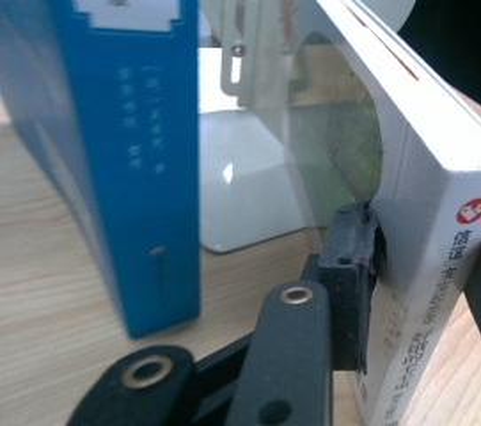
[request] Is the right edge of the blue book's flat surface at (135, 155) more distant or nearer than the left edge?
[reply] More distant.
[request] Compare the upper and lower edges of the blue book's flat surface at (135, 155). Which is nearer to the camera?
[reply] The upper edge.
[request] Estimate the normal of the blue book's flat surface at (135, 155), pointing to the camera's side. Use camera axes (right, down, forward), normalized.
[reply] x=0.38, y=0.63, z=-0.68
